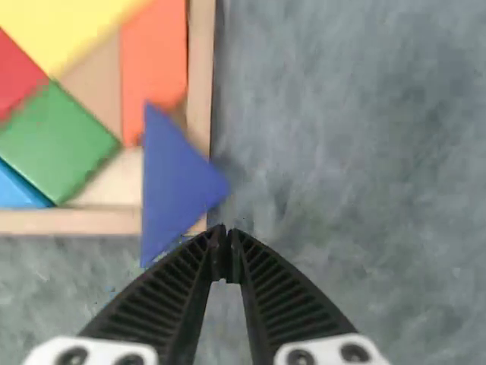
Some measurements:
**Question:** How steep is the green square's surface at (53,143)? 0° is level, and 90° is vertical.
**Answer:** 1°

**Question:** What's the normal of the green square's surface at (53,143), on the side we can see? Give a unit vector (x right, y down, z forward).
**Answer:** (0.15, 0.08, -0.98)

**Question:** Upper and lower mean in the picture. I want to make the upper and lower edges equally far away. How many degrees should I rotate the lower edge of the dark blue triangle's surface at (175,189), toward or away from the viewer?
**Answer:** turn it toward the viewer by 7°

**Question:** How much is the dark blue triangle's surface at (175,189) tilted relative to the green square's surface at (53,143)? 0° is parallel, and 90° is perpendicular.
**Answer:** 6°

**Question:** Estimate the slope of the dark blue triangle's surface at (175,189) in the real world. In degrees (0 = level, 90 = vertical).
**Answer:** 6°

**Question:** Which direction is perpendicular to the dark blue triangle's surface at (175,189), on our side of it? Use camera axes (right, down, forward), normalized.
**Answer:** (0.25, 0.11, -0.96)

